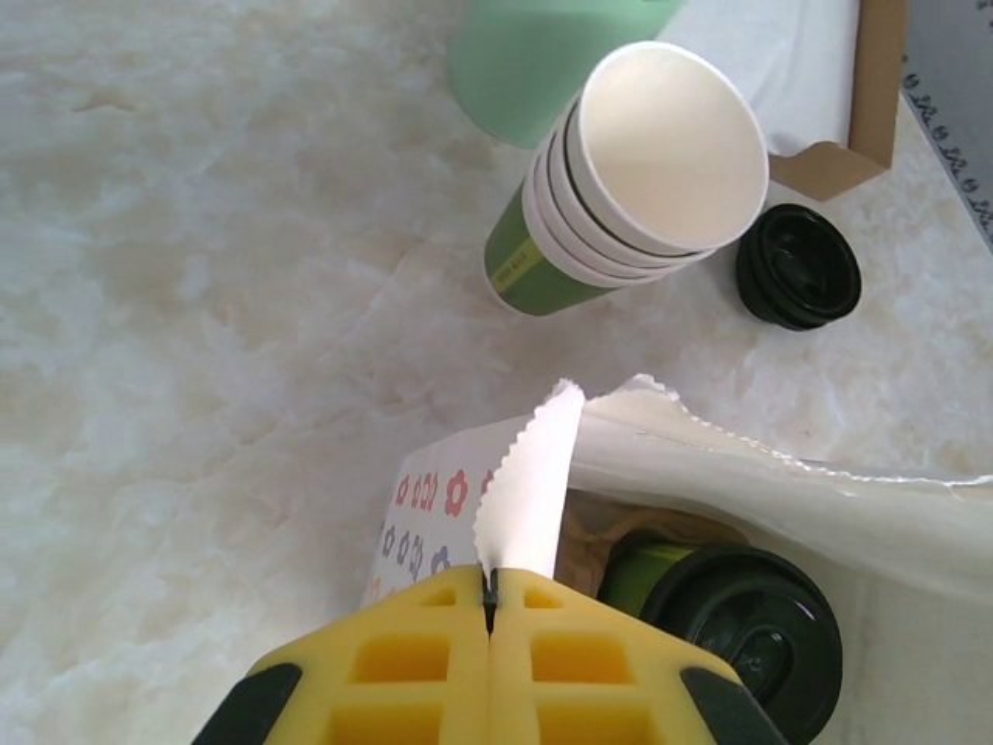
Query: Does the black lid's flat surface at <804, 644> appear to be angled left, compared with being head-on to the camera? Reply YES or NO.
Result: NO
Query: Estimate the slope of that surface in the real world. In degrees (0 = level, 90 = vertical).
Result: 12 deg
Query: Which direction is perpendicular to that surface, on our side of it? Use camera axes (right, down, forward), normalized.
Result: x=0.16, y=-0.07, z=-0.98
